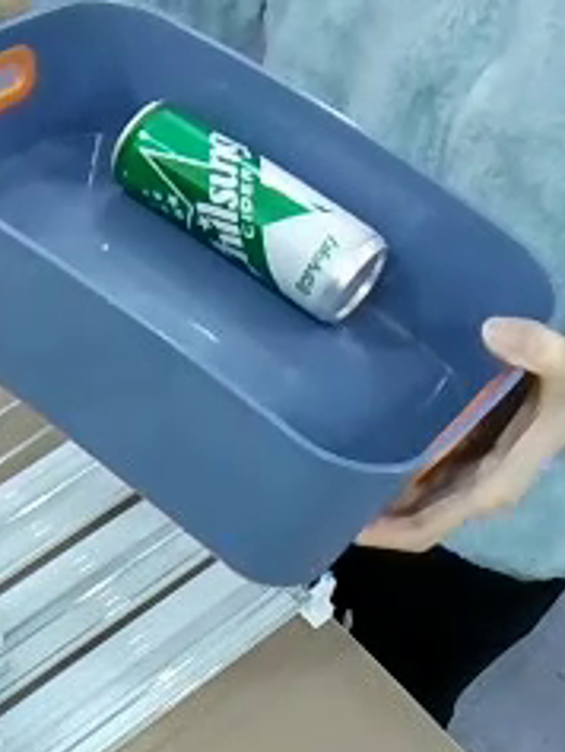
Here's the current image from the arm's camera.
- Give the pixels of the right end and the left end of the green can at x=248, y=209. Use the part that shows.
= x=369, y=293 and x=122, y=132
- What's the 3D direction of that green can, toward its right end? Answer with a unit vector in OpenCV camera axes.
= x=0.76, y=0.58, z=-0.29
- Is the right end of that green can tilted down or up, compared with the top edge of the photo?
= down
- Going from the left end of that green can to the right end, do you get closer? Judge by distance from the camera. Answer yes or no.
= yes
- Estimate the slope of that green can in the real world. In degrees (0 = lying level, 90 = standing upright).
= 2 degrees
